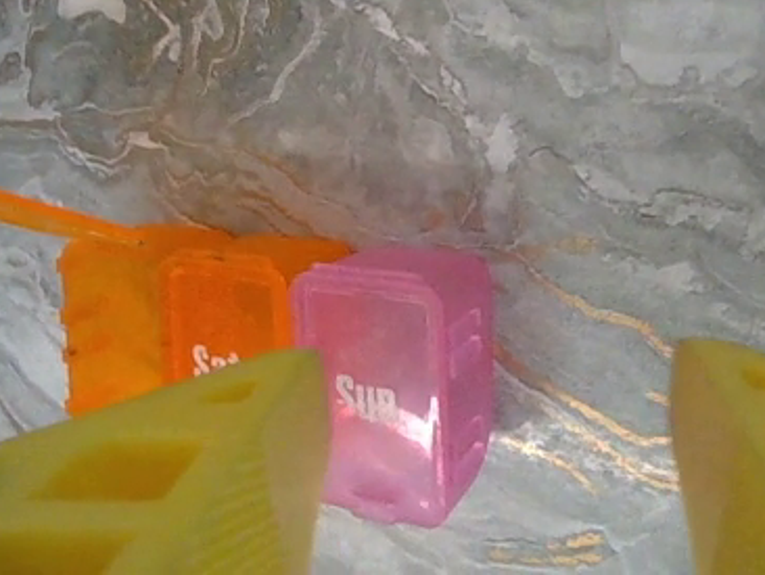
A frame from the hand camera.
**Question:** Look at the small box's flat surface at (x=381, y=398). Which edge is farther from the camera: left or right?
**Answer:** left

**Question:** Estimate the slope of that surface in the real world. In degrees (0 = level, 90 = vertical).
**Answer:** 3 degrees

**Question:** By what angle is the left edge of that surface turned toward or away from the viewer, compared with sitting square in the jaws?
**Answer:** away by 21 degrees

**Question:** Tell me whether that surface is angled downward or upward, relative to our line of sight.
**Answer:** down

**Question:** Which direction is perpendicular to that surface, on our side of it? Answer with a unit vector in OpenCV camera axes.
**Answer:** (-0.48, 0.28, -0.83)

